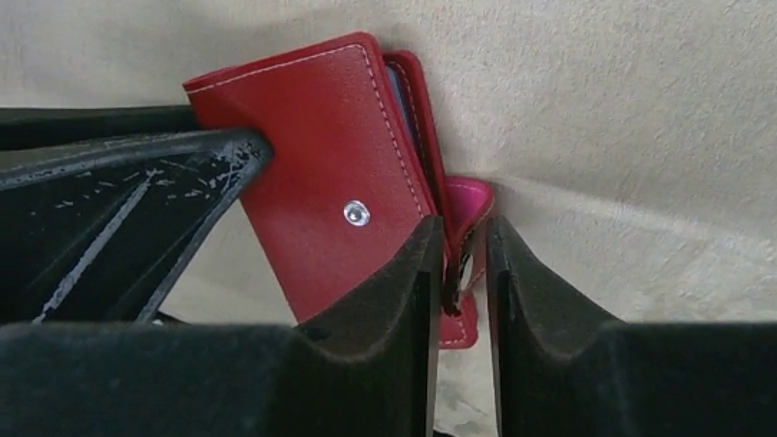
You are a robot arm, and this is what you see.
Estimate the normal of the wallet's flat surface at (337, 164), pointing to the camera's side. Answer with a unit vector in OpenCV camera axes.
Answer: (-0.43, 0.51, -0.75)
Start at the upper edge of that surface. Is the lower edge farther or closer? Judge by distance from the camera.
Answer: farther
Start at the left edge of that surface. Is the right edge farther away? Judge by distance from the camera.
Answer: nope
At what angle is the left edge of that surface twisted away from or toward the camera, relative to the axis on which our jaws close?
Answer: away by 18 degrees
